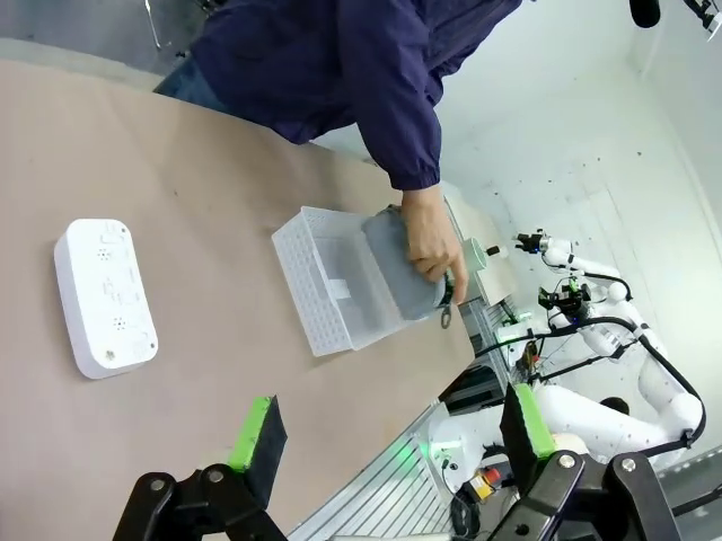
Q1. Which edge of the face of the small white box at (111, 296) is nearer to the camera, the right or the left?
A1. the left edge

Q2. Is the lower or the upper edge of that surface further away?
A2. the upper edge

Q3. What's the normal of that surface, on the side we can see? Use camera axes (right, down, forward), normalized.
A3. x=0.80, y=-0.38, z=-0.46

